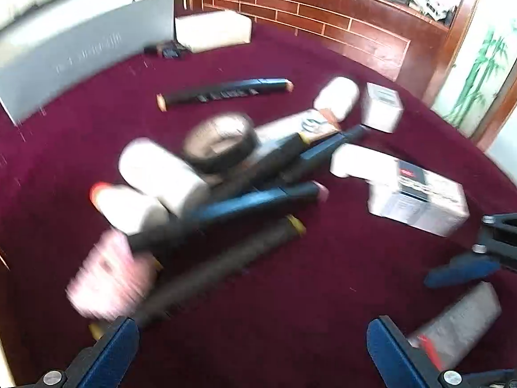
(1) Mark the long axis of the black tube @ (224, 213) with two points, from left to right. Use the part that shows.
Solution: (129, 246) and (320, 184)
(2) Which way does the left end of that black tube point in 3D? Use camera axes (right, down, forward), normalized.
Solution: [-0.88, 0.26, -0.40]
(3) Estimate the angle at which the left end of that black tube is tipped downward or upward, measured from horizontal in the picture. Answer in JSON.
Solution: {"direction": "down", "degrees": 18}
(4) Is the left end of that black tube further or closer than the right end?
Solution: Closer
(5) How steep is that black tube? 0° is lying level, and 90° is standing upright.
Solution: 5°
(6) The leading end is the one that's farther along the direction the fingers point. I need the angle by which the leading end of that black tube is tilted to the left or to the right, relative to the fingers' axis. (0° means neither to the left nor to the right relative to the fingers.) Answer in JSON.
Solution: {"direction": "right", "degrees": 66}
